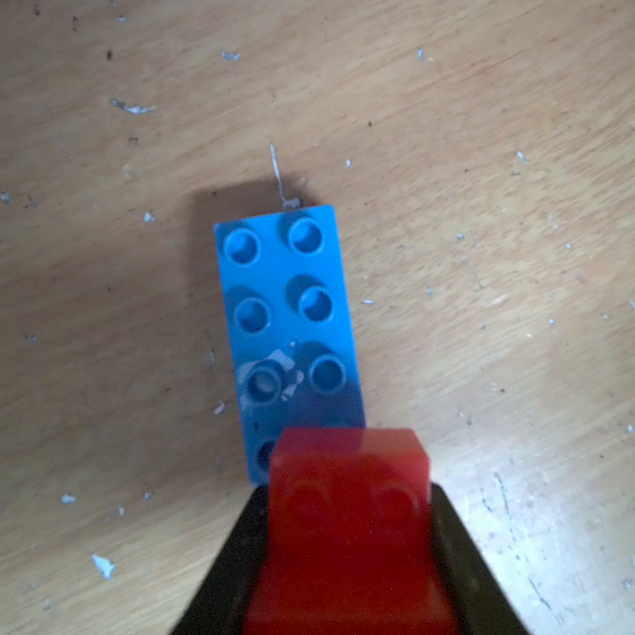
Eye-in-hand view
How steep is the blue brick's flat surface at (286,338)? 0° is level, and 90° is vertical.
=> 4 deg
